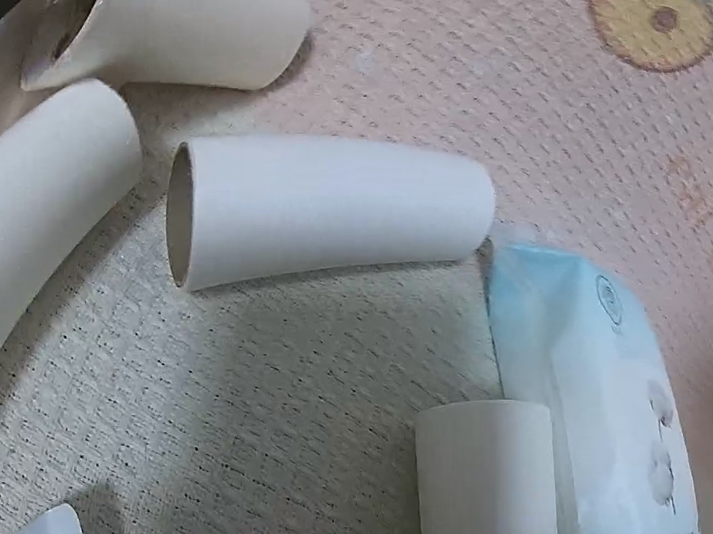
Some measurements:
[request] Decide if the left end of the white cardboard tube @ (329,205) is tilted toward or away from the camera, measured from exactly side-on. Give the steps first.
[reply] Ends: left (166,220); right (493,217)
Axis, right to left (right, down, forward): x=-0.85, y=0.03, z=-0.53
Result: Toward the camera
